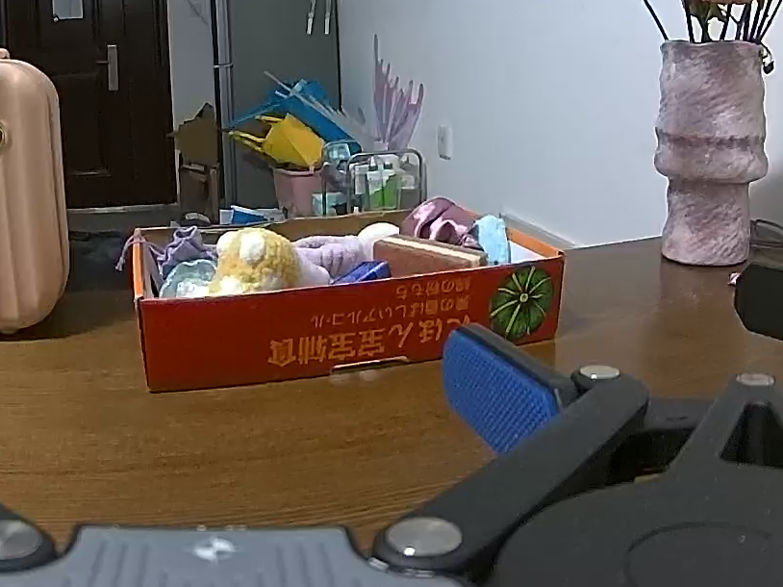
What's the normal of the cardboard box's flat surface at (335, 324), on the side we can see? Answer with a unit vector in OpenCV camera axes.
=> [0.34, 0.35, -0.87]
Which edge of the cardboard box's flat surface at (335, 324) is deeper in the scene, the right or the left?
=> Right
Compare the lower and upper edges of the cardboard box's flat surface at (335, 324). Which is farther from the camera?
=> Lower
